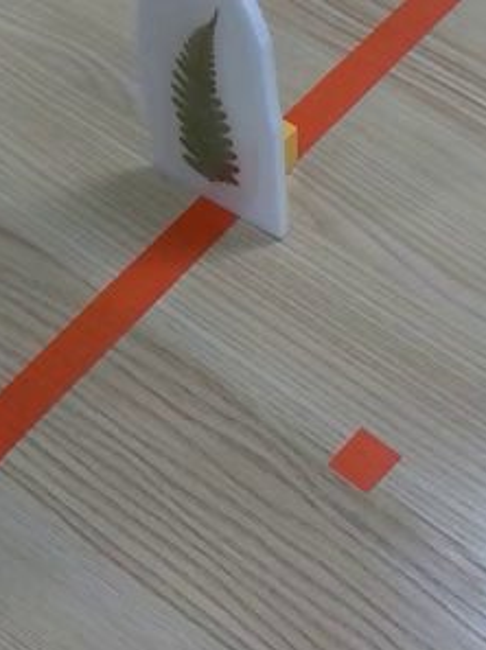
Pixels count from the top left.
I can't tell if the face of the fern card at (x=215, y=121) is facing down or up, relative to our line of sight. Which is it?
down
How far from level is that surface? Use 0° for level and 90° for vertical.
88 degrees
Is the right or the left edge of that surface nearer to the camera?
the right edge
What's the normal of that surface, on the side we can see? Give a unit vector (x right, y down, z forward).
[-0.54, 0.71, -0.45]
